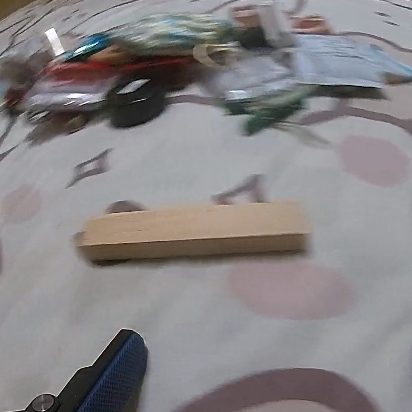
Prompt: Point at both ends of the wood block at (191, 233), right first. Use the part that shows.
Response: (310, 226) and (73, 241)

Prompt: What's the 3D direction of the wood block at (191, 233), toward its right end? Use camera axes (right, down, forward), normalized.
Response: x=0.99, y=-0.06, z=-0.12

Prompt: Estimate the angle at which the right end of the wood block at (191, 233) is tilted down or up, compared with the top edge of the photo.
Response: Up by 4°.

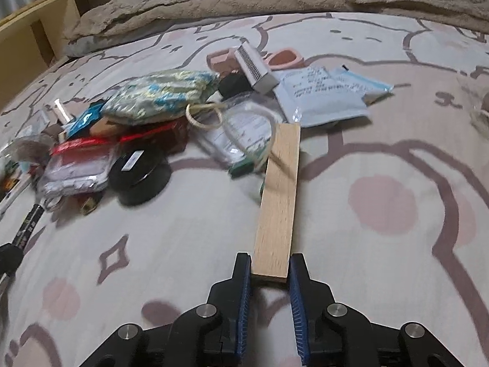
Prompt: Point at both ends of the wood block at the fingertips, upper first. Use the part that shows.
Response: (290, 122) and (267, 280)

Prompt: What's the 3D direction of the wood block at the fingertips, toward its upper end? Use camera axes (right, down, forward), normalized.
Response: x=0.19, y=-0.83, z=0.53

